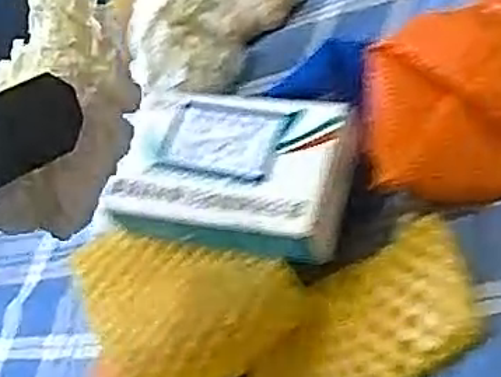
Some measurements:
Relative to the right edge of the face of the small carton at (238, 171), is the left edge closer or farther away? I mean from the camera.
farther away
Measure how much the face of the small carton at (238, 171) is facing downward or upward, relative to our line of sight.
36 degrees up
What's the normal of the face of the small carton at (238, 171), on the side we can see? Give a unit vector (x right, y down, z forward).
x=-0.30, y=-0.54, z=-0.79
